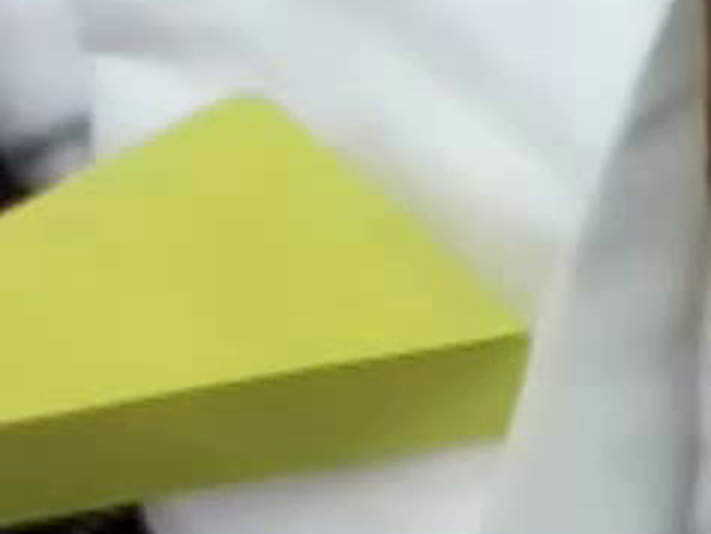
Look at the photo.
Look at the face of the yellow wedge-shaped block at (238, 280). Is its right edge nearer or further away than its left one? Nearer.
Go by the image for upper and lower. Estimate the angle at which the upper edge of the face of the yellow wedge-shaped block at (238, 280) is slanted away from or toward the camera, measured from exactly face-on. Away by 40°.
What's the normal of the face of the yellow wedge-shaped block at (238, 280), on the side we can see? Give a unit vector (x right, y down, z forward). (-0.19, -0.63, -0.75)
